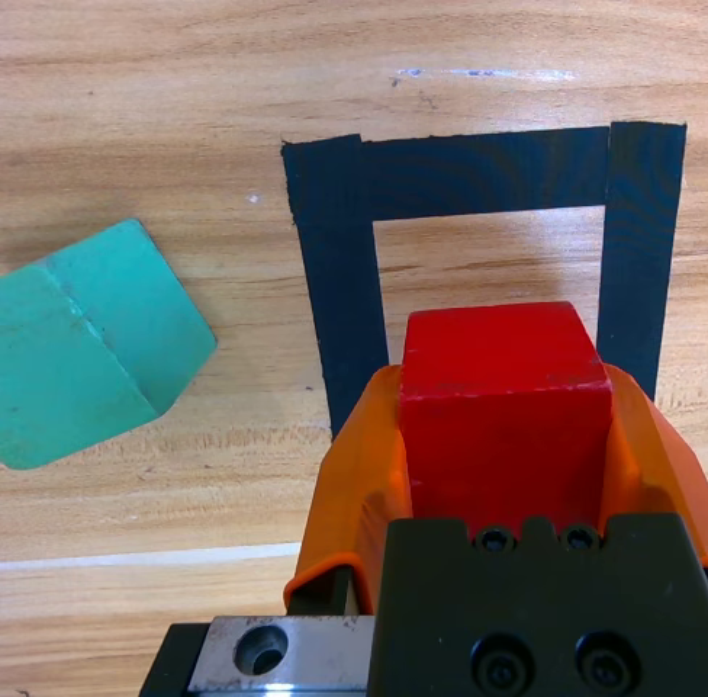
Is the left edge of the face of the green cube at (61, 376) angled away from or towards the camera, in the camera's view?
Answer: away
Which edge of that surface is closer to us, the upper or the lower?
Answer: upper
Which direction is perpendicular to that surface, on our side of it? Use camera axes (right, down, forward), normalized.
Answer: (-0.11, 0.41, -0.91)
